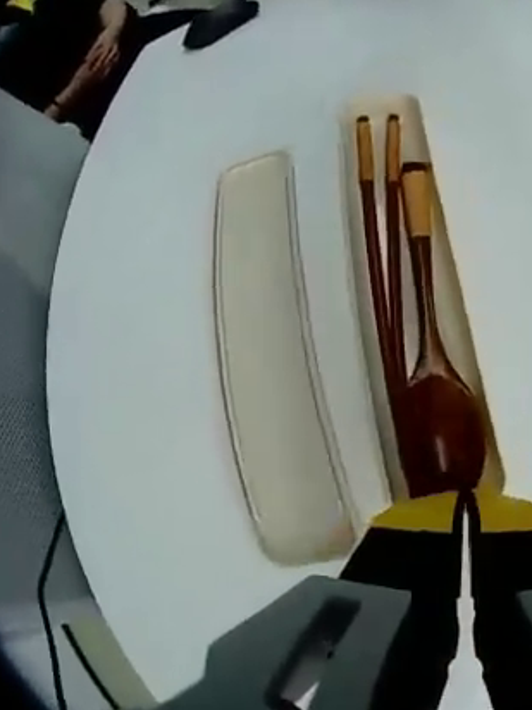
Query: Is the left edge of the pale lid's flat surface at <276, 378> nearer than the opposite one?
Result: no
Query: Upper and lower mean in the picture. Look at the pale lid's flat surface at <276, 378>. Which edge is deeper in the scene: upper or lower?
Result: upper
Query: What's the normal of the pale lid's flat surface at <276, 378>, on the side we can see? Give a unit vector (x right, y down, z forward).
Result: (-0.38, -0.21, -0.90)
